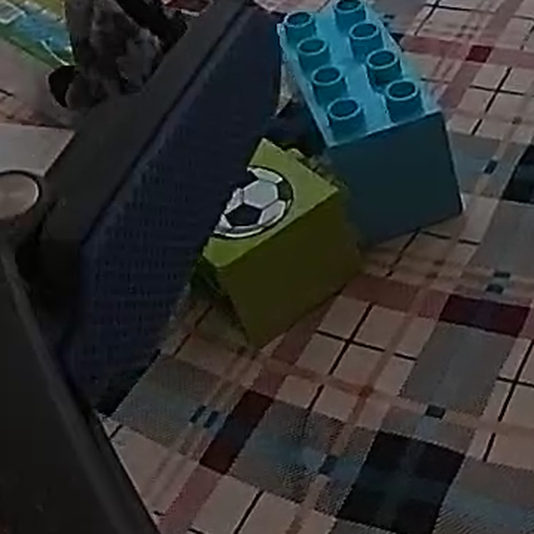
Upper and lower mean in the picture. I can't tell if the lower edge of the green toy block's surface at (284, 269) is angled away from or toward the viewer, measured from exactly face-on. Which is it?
away
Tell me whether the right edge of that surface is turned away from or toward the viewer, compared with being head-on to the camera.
away
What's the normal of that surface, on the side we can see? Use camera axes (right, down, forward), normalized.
(0.55, 0.49, -0.68)
